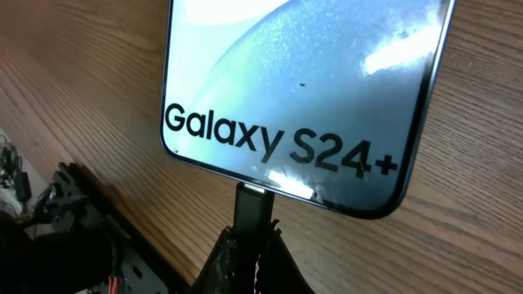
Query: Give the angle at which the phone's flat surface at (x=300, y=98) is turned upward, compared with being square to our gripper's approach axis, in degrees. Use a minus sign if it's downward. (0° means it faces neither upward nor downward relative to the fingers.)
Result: 19
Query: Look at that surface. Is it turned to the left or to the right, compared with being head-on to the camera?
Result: Left
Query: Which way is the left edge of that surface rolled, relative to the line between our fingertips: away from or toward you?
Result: Away
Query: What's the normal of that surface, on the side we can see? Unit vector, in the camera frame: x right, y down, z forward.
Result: (-0.36, 0.09, -0.93)
